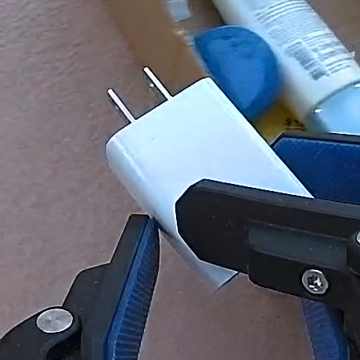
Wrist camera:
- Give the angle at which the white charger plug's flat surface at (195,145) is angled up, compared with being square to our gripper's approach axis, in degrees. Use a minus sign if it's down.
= 43
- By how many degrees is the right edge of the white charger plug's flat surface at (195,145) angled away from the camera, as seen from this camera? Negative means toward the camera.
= 8
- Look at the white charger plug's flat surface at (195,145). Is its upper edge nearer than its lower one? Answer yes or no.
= no
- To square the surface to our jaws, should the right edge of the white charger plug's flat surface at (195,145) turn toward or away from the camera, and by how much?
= turn it 10° toward the camera
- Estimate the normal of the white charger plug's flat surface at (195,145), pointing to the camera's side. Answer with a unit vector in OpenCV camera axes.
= [0.09, -0.32, -0.94]
